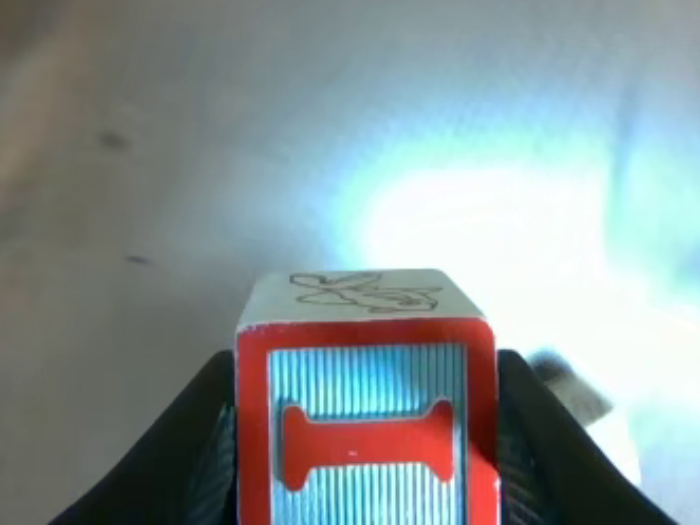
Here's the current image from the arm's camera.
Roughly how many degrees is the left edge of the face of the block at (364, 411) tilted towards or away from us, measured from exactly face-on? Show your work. Normal (right, down, forward): (0.10, 0.16, -0.98)
Result: towards by 7°
